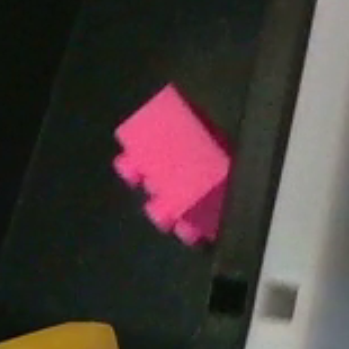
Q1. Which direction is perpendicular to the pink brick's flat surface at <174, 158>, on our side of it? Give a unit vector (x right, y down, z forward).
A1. x=-0.39, y=-0.28, z=-0.88

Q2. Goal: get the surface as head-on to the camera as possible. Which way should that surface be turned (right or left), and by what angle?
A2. turn it right by 24°

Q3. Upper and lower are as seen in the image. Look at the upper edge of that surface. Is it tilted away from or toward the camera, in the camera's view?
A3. away from the camera

